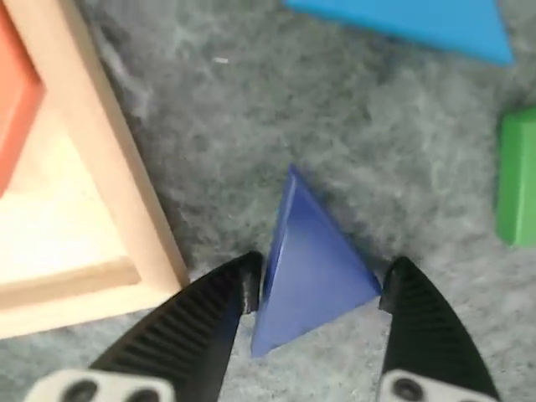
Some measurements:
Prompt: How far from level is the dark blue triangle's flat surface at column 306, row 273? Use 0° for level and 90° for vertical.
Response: 4°

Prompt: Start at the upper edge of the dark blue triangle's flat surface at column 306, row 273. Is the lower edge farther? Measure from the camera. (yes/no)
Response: yes

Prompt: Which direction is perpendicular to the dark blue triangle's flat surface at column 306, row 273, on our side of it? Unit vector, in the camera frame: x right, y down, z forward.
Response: x=0.05, y=0.43, z=-0.90

